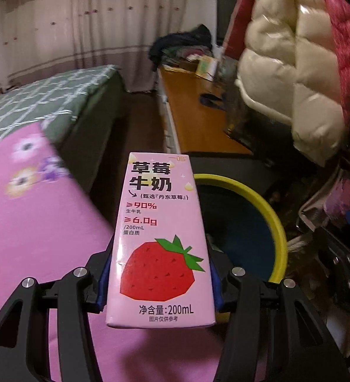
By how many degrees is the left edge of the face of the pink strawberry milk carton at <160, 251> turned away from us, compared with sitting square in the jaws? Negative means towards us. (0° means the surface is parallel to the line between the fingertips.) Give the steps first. Normal (right, down, forward): (0.12, -0.69, -0.72)
Line between the fingertips: (0.99, 0.01, 0.12)
Result: -2
